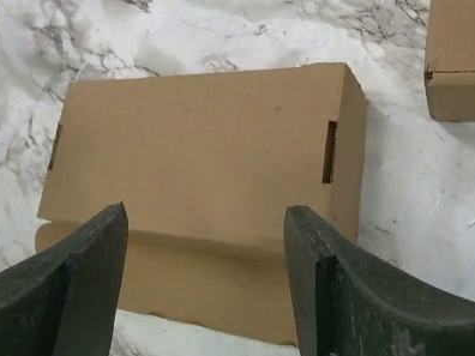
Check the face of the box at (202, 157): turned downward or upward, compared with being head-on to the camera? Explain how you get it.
Normal (right, down, forward): [-0.42, -0.23, -0.88]
Result: up
